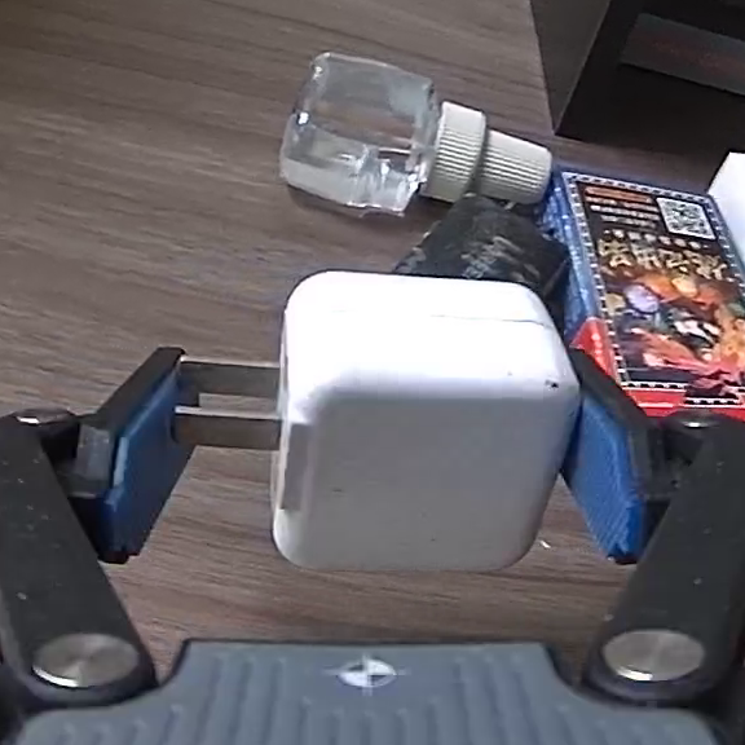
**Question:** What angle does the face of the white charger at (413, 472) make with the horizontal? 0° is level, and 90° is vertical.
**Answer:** 75 degrees

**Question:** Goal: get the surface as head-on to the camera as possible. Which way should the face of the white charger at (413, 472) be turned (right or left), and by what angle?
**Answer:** turn it left by 5 degrees

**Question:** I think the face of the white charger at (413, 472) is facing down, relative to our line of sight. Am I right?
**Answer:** yes

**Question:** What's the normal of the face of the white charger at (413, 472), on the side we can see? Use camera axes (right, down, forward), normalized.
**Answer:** (0.03, 0.60, -0.80)

